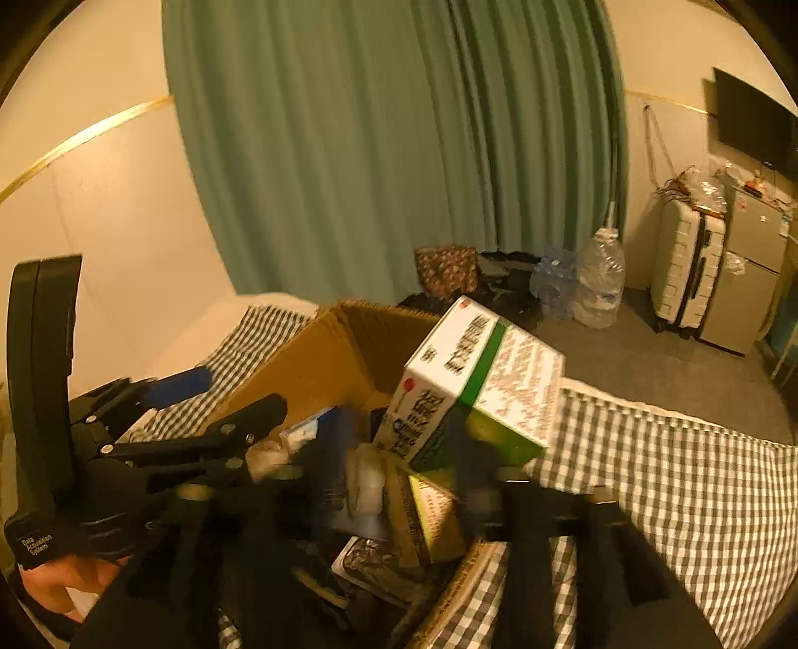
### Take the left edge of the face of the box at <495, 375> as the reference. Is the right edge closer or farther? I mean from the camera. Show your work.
Normal (right, down, forward): [0.25, -0.69, -0.68]
Result: Farther

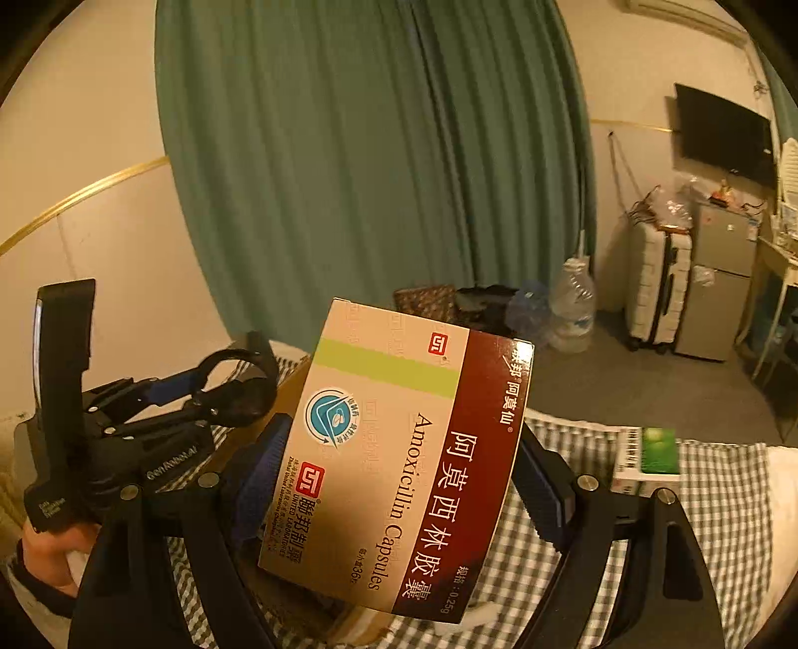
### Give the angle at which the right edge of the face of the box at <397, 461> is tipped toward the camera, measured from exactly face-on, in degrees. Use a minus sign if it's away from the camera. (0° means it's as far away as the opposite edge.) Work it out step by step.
Normal (right, down, forward): [-0.04, -0.32, -0.95]
Result: 3

